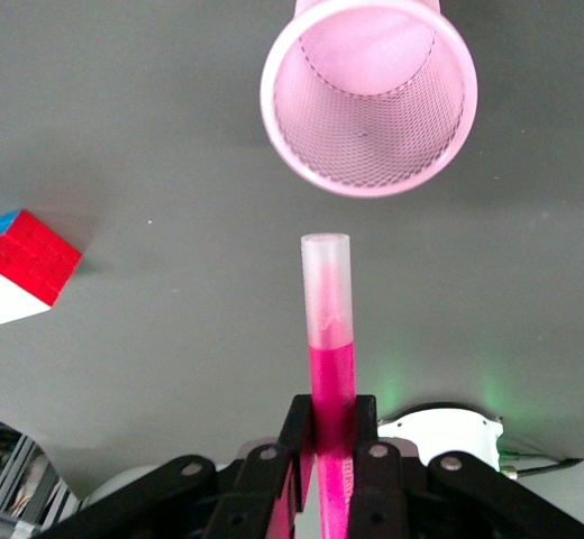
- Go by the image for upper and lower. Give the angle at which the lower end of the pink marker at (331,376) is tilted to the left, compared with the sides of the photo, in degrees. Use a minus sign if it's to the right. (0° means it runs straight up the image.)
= -3
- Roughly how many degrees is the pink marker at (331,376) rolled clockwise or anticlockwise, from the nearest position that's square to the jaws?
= Anticlockwise by 1°
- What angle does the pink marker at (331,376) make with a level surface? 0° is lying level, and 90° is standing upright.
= 37°
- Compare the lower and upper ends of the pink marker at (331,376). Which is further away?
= The lower end
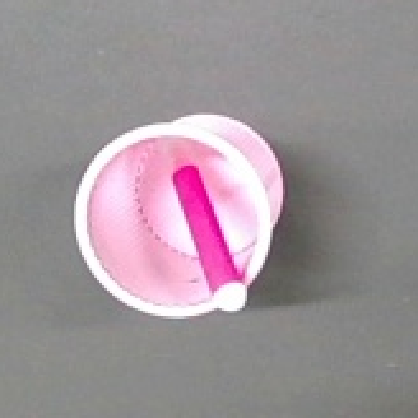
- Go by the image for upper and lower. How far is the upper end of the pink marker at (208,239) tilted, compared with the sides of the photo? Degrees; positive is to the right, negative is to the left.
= -21
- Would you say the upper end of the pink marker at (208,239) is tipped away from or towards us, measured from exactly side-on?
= Away from us
